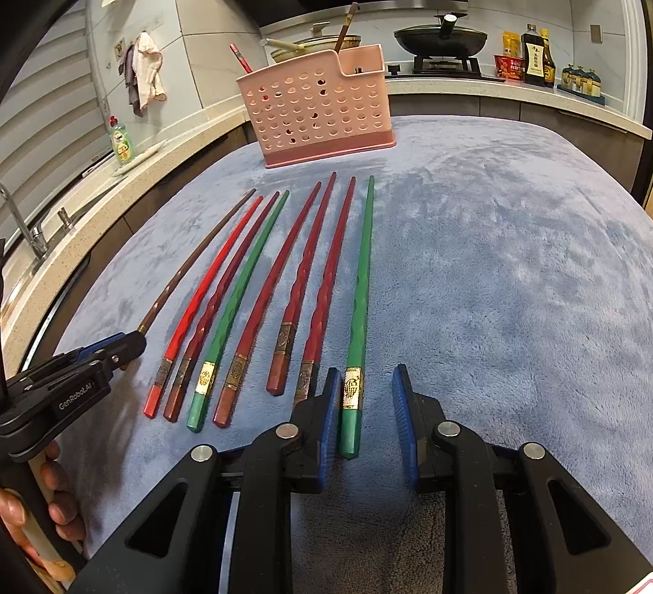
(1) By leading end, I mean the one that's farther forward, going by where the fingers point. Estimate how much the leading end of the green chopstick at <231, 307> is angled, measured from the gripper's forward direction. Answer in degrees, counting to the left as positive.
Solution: -1
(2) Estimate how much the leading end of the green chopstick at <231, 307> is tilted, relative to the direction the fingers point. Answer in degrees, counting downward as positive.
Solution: -33
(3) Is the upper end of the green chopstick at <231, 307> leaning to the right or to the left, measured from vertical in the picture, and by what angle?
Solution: right by 22°
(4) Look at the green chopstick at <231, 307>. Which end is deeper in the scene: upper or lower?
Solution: upper
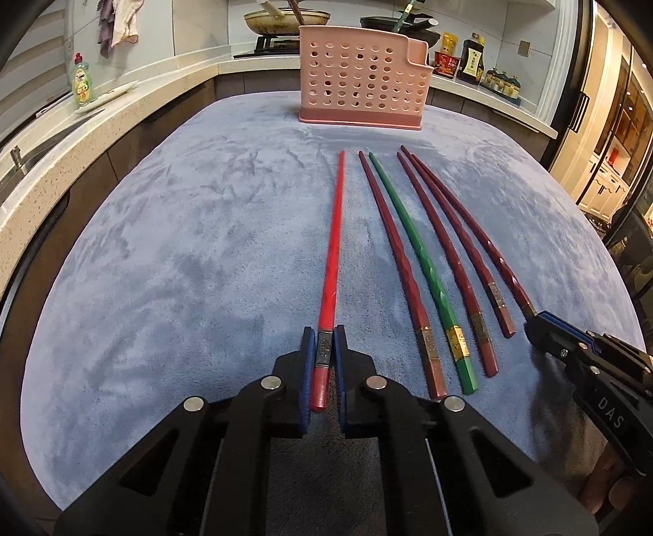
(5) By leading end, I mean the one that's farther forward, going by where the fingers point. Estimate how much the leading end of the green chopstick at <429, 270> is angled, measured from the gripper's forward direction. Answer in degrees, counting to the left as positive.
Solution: 8
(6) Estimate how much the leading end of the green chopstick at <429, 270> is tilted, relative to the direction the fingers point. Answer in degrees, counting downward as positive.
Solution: -36
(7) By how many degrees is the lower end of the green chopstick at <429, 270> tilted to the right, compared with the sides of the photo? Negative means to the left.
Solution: 23
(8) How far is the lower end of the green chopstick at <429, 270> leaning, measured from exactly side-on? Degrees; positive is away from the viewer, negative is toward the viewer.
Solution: -41
